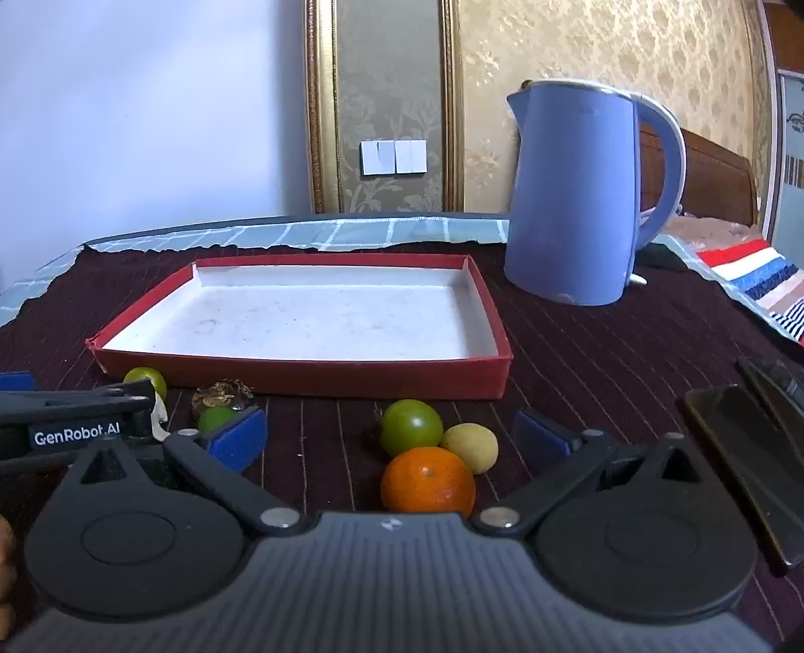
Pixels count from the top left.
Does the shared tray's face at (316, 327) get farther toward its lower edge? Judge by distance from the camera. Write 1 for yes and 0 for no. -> 0
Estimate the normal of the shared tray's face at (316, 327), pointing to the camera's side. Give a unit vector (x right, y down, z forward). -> (-0.01, -0.85, -0.52)
